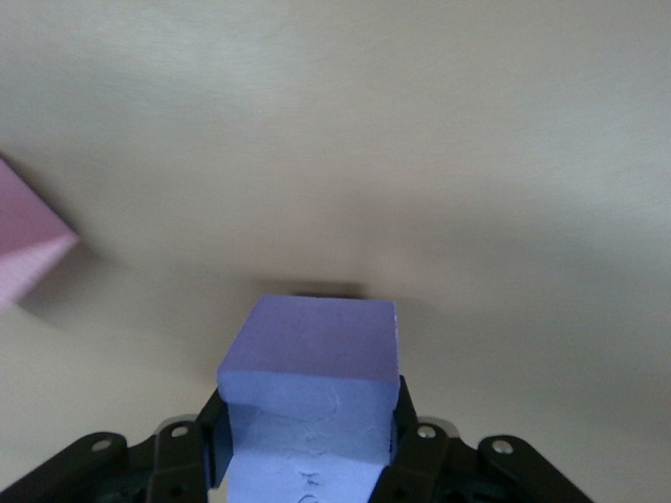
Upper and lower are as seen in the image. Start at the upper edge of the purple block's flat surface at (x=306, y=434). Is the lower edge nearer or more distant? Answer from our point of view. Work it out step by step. Normal (right, down, forward): (-0.07, 0.26, -0.96)
Result: More distant.
